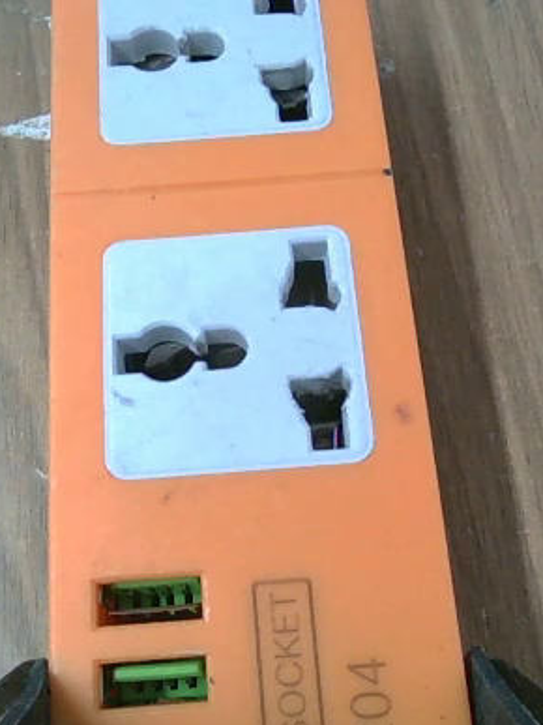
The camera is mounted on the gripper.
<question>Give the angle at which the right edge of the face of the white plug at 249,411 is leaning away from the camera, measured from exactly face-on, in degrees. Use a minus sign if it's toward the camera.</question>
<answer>0</answer>
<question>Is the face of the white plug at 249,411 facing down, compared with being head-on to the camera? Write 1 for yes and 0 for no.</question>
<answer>0</answer>
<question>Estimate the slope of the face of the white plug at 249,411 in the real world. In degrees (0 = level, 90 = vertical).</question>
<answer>2 degrees.</answer>
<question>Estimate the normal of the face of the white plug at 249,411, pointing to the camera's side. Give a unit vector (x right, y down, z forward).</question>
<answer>(0.02, -0.39, -0.92)</answer>
